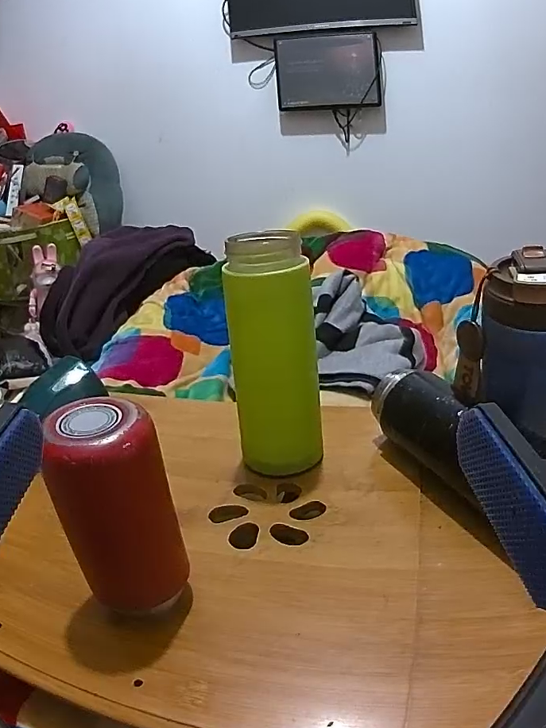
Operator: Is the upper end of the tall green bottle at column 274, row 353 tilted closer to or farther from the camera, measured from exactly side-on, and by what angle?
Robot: Closer to the camera by 24°
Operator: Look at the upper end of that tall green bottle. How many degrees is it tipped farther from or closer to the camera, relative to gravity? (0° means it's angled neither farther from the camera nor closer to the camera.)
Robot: Farther from the camera by 2°
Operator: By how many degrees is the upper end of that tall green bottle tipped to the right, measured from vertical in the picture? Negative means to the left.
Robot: -3
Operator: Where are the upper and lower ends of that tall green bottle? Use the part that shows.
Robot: column 266, row 231 and column 281, row 476
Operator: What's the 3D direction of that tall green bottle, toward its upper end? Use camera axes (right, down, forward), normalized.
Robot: (-0.06, -0.92, -0.40)
